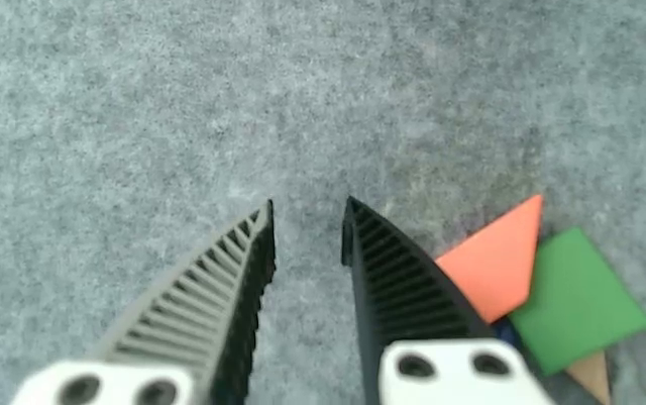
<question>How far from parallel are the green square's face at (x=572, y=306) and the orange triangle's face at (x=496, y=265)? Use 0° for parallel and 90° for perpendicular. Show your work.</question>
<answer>Normal (right, down, forward): [-0.32, -0.24, -0.92]
Other normal: [-0.41, -0.24, -0.88]
Result: 6°</answer>
